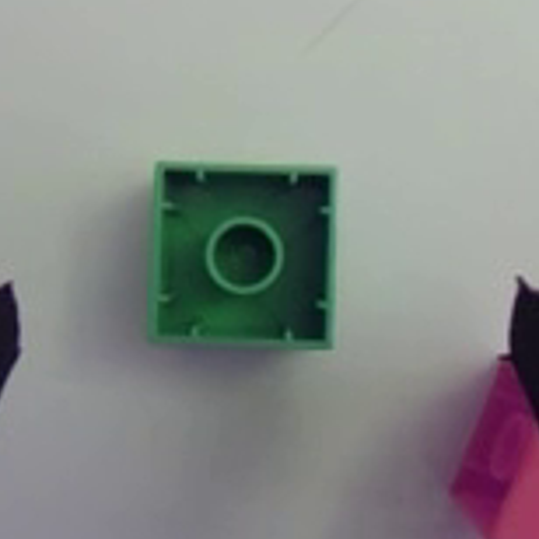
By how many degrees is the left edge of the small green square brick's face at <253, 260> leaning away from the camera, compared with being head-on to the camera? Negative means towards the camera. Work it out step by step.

Normal (right, down, forward): (-0.09, 0.01, -1.00)
Result: 6

